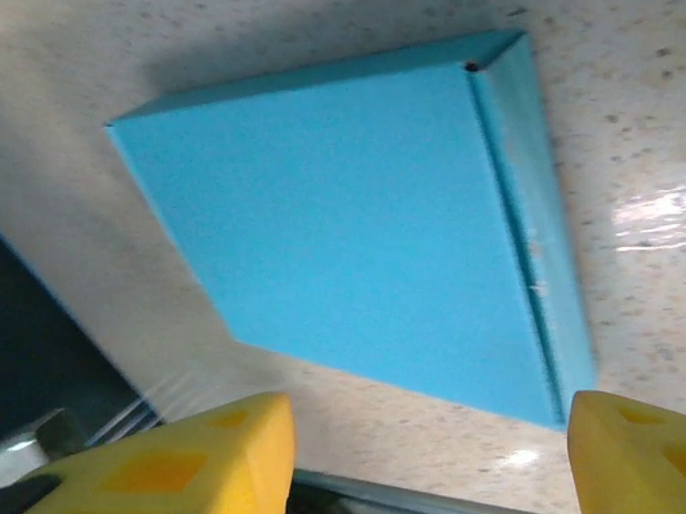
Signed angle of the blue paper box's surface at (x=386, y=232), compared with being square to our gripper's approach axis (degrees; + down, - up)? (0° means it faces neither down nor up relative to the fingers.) 12
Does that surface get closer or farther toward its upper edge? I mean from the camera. Closer.
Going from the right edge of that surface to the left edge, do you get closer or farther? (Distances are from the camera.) Farther.
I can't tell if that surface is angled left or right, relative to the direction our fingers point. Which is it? Left.
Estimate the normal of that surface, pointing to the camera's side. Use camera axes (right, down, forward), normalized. x=-0.61, y=0.57, z=-0.55
